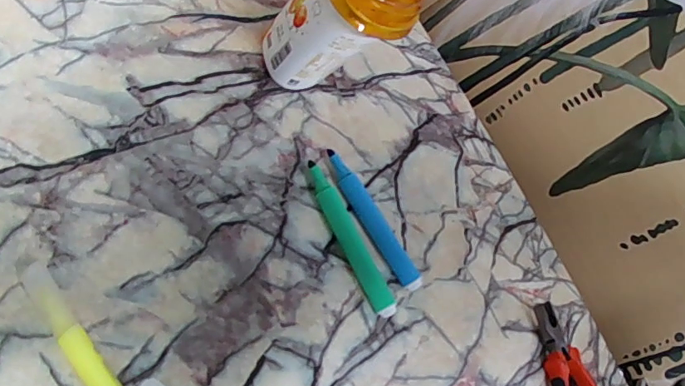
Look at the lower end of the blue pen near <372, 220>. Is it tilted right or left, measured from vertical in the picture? Right.
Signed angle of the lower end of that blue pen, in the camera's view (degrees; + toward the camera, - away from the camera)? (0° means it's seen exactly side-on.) 6
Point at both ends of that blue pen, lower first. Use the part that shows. <414, 286> and <331, 154>
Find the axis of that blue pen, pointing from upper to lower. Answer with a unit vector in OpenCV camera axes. x=0.52, y=0.83, z=-0.18
